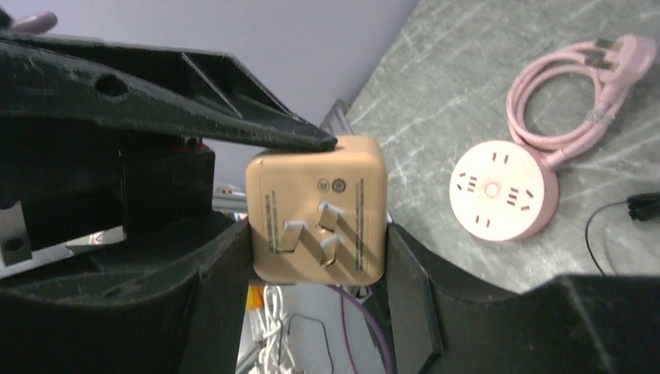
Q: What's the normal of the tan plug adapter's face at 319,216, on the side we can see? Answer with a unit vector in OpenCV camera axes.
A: (-0.10, 0.22, -0.97)
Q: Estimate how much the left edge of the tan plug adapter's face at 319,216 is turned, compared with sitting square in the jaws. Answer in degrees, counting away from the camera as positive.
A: 4
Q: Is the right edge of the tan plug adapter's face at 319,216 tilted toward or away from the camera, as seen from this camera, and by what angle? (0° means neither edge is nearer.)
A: 8° toward
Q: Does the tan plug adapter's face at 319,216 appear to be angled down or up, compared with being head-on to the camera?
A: down
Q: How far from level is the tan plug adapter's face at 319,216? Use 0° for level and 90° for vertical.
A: 55°
